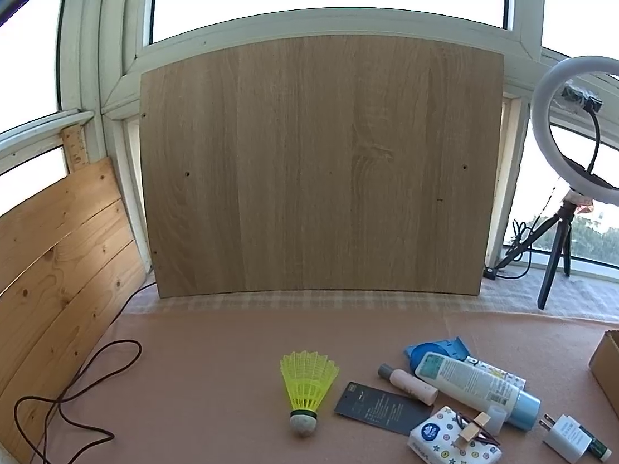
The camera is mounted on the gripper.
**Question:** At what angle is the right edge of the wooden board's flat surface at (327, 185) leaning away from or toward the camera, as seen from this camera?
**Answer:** Toward by 5°

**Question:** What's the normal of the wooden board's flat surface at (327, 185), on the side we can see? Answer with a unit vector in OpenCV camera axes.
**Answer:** [-0.13, 0.19, -0.97]

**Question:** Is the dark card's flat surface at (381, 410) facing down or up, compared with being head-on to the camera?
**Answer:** Up

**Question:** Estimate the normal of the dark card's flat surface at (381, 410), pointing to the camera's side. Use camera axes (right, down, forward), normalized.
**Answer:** [-0.03, -0.93, -0.37]

